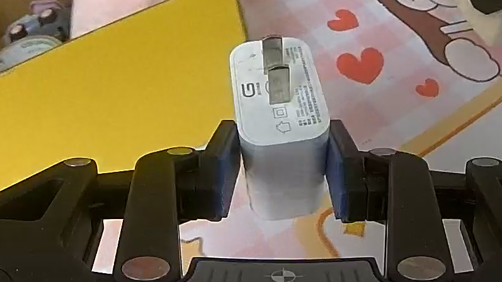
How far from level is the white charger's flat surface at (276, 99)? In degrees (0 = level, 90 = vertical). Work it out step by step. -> Normal (right, down, forward): (-0.08, -0.55, -0.83)
Up: (-0.16, -0.53, -0.83)
Result: 5°
